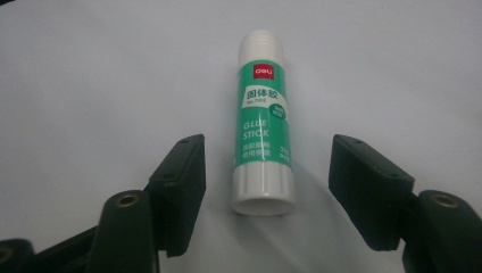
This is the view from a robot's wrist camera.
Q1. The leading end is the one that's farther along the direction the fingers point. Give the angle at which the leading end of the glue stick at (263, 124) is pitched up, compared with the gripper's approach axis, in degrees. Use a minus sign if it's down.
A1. 40

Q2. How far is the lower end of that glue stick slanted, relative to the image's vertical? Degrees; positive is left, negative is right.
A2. -1

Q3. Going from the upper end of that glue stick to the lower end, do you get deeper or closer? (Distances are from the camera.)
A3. Closer.

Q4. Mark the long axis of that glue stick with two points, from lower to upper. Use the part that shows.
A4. (264, 215) and (262, 30)

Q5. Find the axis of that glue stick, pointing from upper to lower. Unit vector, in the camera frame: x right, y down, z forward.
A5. (-0.04, 0.84, -0.54)

